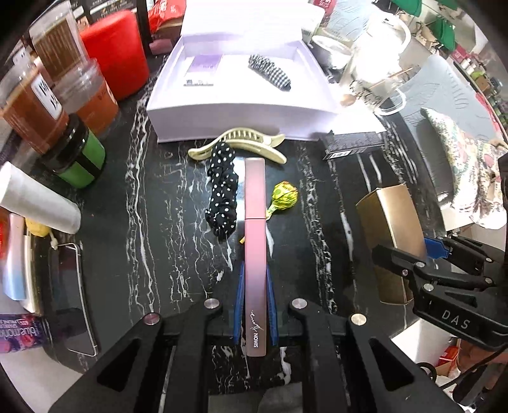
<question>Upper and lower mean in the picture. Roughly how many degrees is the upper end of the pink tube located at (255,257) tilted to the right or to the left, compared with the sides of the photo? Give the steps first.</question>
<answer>Ends: upper (255,158); lower (255,356)
Result: 0 deg</answer>
